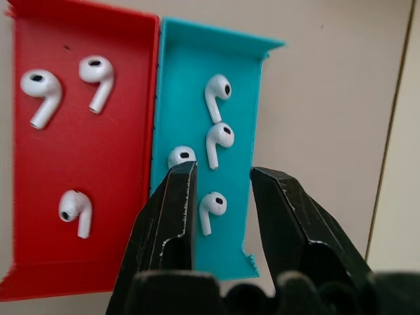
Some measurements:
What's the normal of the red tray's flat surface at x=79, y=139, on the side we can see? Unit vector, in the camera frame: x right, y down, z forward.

[0.29, 0.14, -0.95]

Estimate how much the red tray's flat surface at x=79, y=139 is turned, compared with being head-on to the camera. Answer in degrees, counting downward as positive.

4

